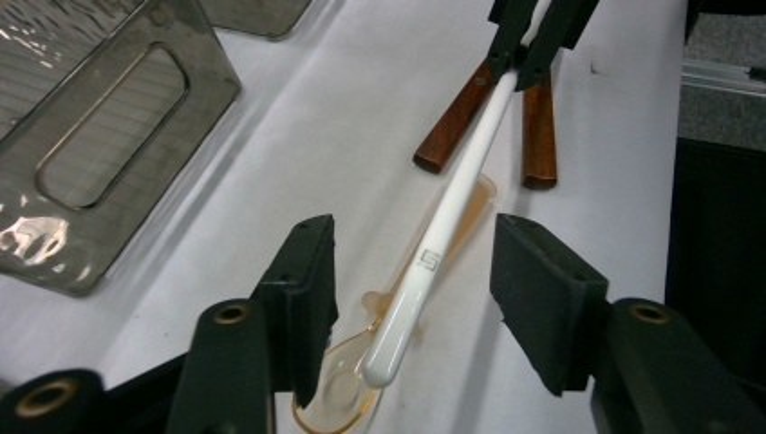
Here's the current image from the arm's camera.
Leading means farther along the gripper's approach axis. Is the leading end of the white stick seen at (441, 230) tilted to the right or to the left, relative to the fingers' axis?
Right
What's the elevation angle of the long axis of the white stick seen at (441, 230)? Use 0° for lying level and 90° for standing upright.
7°
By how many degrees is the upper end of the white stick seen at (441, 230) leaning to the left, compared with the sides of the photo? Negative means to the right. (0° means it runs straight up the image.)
-24
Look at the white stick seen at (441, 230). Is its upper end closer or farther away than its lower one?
Farther away
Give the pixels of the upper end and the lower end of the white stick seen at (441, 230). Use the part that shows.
(511, 70) and (371, 386)
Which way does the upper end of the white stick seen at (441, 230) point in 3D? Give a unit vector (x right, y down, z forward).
(0.42, -0.76, 0.49)
